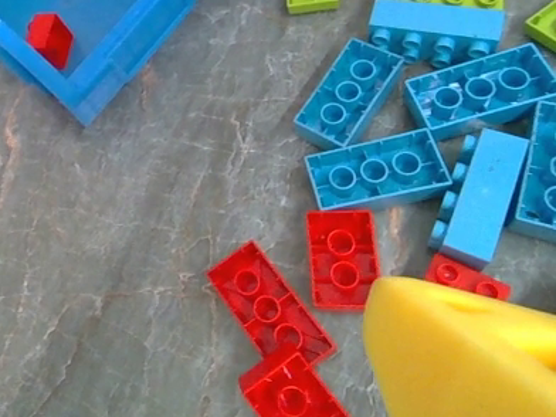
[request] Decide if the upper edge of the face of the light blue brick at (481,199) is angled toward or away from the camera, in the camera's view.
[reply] Away.
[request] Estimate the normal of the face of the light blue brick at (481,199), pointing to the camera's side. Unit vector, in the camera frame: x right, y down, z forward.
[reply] x=-0.12, y=-0.27, z=-0.96
